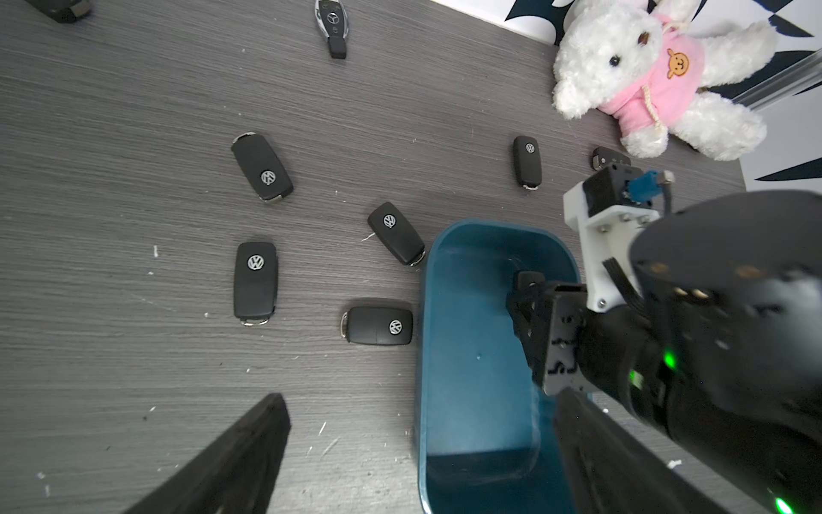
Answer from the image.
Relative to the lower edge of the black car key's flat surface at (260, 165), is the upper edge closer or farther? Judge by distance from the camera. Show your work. Normal (right, down, forward): x=0.25, y=-0.23, z=-0.94
Result: Farther
